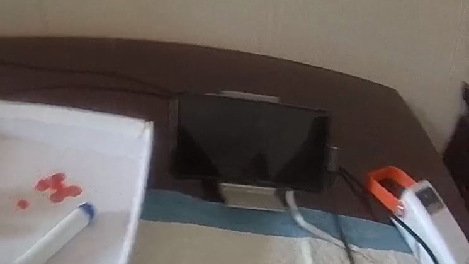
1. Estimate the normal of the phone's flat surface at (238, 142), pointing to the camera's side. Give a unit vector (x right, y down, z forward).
x=0.27, y=0.09, z=-0.96
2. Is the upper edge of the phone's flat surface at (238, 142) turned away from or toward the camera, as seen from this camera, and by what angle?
7 deg toward
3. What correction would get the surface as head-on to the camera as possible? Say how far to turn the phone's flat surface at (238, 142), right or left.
turn it 17 deg left
